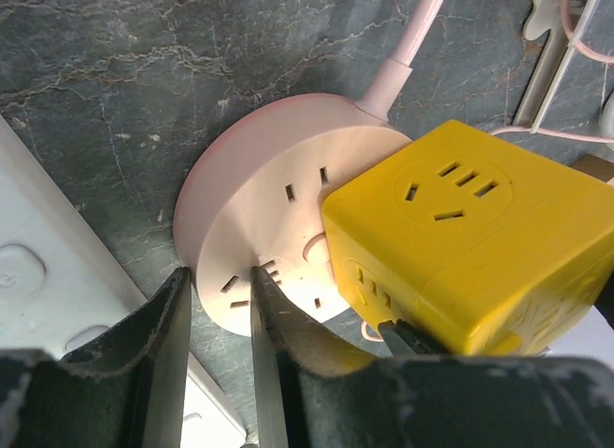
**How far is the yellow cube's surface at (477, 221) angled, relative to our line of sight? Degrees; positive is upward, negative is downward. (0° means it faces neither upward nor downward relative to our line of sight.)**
42

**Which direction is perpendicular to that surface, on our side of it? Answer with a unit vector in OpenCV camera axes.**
x=-0.21, y=-0.67, z=-0.72

